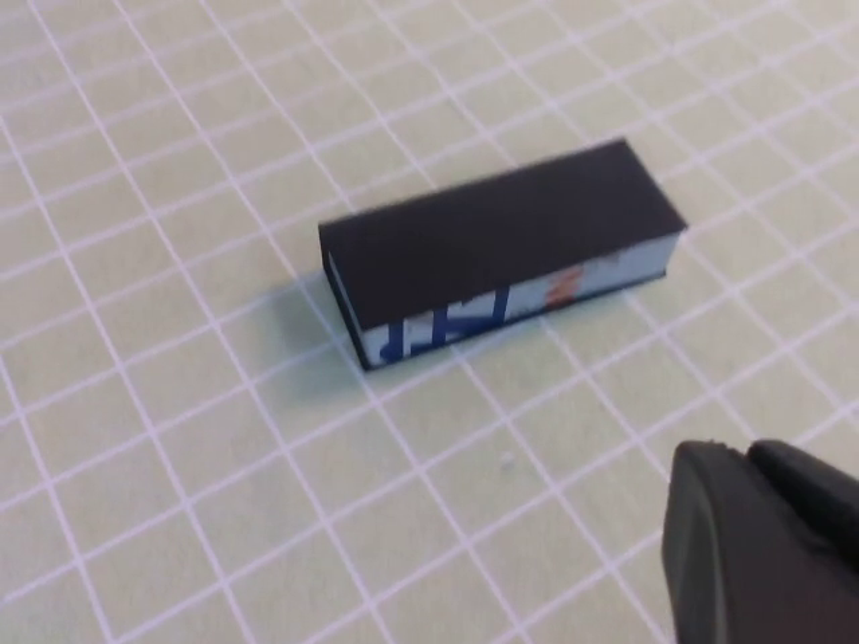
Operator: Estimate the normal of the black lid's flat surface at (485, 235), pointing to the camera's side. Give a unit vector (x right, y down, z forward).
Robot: [0.04, -0.52, -0.85]
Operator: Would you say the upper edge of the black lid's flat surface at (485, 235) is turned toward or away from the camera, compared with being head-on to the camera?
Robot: away
